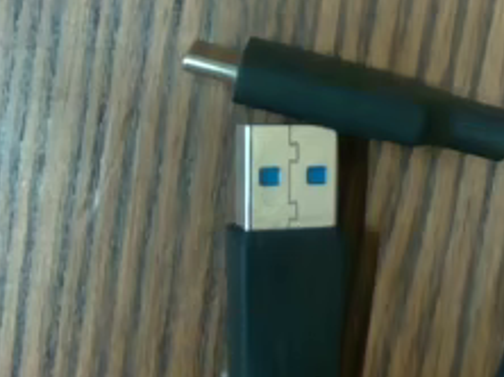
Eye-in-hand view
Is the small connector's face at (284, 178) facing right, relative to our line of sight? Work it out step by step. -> Normal (right, down, forward): (0.10, -0.06, -0.99)
Result: Yes
